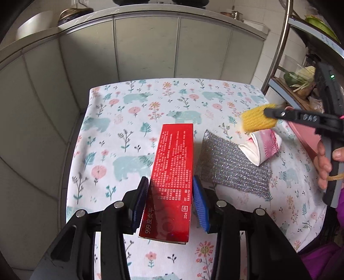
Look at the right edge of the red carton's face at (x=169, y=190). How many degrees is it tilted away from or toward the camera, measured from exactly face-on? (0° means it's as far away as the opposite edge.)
6 degrees toward the camera
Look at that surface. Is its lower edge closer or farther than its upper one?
closer
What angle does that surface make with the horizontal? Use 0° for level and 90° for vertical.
10 degrees
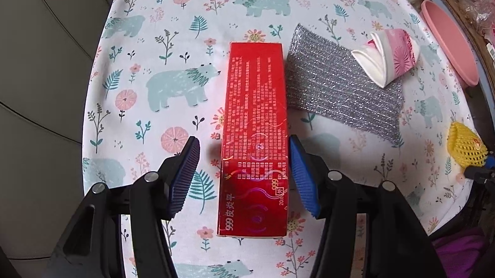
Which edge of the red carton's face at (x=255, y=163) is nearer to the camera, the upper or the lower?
the lower edge
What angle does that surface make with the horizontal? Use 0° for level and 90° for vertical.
6 degrees
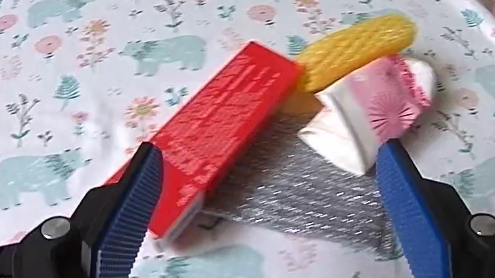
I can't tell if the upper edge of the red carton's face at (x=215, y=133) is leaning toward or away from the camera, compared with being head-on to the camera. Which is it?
away from the camera
